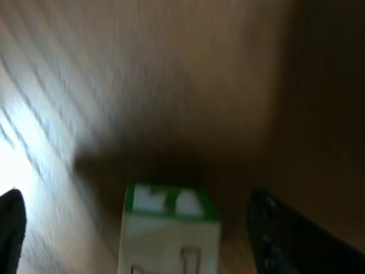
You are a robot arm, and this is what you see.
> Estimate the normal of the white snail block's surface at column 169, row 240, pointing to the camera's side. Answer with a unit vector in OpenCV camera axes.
[0.11, 0.13, -0.99]
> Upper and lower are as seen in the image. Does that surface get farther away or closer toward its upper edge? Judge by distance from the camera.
Closer
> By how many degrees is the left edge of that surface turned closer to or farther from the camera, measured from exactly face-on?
Closer by 4°
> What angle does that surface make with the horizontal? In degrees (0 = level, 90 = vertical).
3°
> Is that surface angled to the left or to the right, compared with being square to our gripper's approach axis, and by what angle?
Left by 3°
